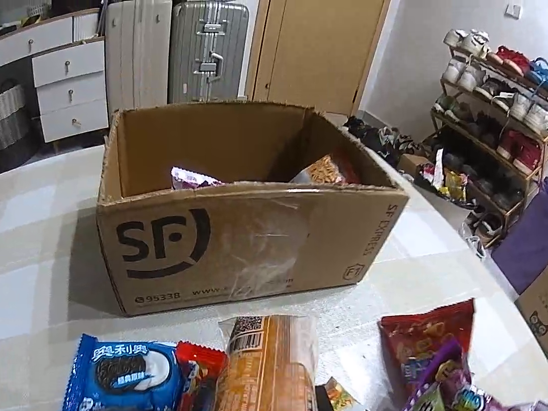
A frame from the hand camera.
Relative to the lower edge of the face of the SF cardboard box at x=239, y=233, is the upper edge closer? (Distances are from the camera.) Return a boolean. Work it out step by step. Normal (right, down, forward): x=0.29, y=0.58, z=-0.76
Result: True
